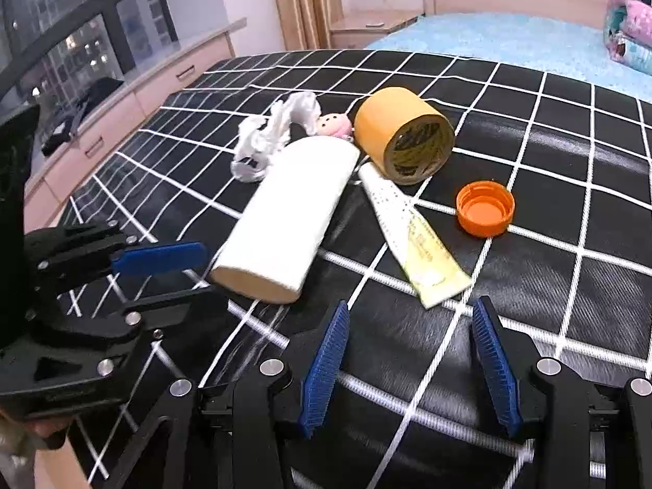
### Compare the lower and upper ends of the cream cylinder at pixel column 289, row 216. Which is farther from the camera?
The upper end.

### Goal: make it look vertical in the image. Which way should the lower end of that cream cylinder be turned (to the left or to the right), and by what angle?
Turn it 27° to the right.

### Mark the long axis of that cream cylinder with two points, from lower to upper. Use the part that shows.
column 248, row 302 and column 336, row 133

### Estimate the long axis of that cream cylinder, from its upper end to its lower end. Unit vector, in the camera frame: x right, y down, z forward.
(-0.34, 0.81, -0.47)

